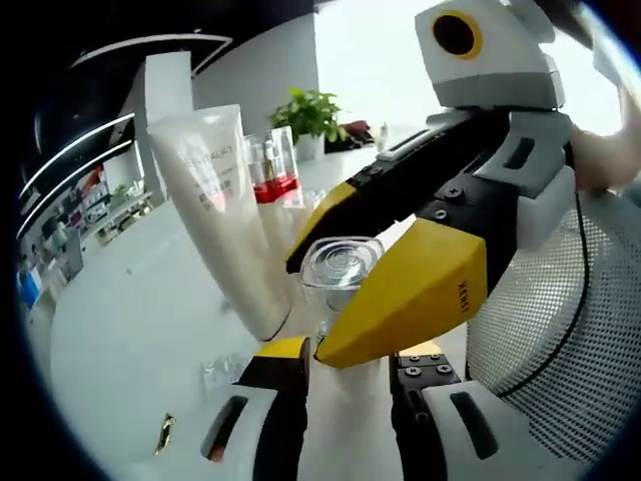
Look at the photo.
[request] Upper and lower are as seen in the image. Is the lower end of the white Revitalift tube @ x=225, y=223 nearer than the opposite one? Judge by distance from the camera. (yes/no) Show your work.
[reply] Ends: lower x=277, y=335; upper x=196, y=106
Axis, upper to lower (right, down, forward): (0.20, 0.88, 0.43)
Result: No
